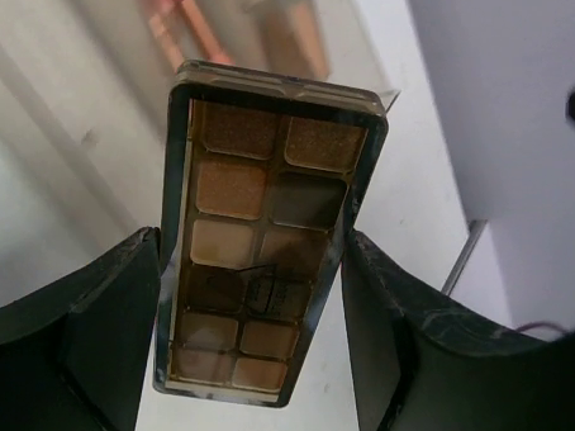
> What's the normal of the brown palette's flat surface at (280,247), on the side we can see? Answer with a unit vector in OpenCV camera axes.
[0.03, 0.56, -0.83]
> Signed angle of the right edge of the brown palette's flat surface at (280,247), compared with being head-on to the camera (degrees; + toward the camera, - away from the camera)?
-1
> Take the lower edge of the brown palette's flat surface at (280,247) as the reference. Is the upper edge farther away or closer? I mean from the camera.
closer
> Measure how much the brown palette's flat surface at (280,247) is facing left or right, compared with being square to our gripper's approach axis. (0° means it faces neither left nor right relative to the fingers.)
right by 1°
